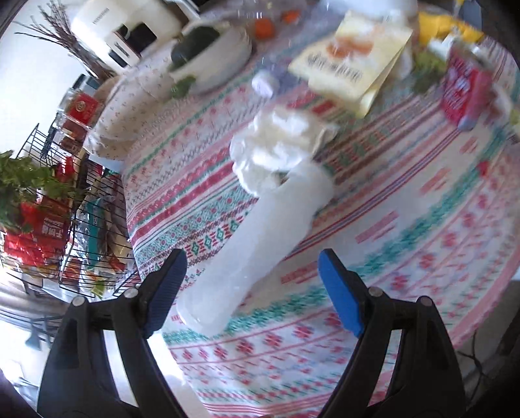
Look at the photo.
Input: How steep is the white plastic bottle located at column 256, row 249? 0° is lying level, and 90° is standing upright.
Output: 9°
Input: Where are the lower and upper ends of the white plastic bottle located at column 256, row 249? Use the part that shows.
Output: column 187, row 325 and column 321, row 167
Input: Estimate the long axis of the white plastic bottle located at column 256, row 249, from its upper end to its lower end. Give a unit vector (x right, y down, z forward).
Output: (-0.64, 0.76, -0.14)
